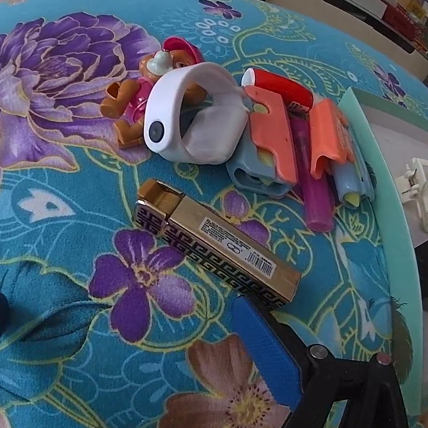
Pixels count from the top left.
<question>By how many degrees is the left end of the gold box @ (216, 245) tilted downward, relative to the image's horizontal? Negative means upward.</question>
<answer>-33</answer>
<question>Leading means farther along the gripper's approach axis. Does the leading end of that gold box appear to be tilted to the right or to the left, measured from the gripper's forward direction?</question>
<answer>Left</answer>
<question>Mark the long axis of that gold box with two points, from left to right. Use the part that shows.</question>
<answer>(136, 193) and (294, 297)</answer>
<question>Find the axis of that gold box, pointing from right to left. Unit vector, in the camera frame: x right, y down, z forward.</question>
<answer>x=-0.85, y=-0.53, z=-0.03</answer>
